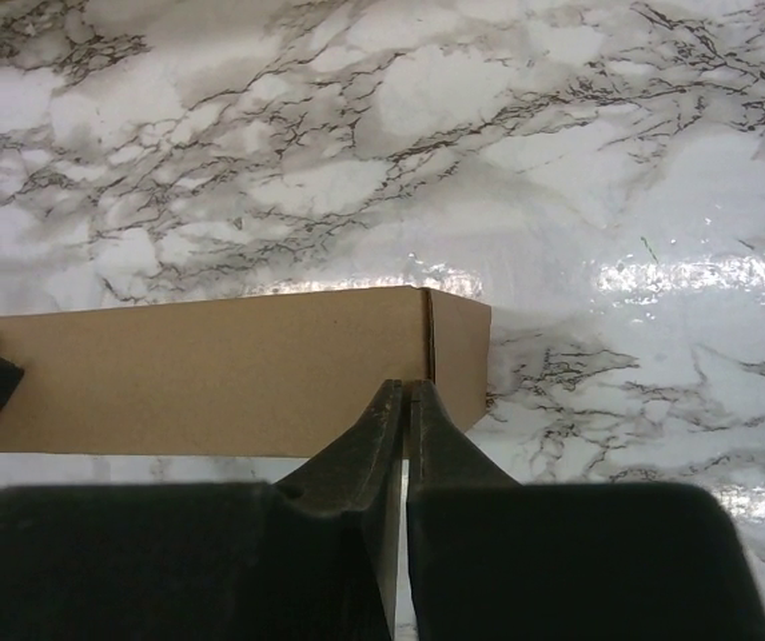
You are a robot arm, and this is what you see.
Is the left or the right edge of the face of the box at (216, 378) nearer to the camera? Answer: The right edge
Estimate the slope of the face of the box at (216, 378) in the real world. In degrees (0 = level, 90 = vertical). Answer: 3°
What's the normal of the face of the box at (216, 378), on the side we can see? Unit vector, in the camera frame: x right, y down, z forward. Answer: [-0.33, -0.08, -0.94]
